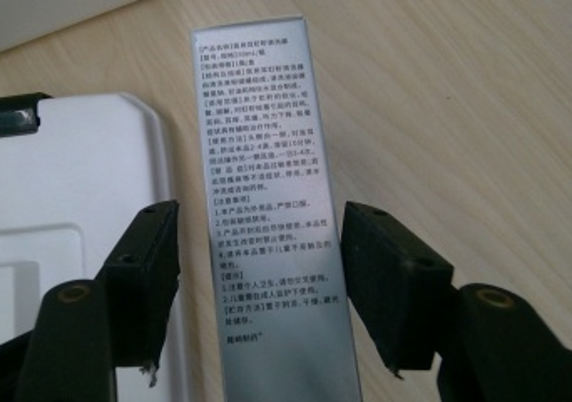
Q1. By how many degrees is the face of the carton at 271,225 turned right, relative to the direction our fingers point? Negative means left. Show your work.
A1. Normal (right, down, forward): x=0.14, y=-0.17, z=-0.97
Fingers: x=-0.16, y=-0.31, z=0.94
Result: -2

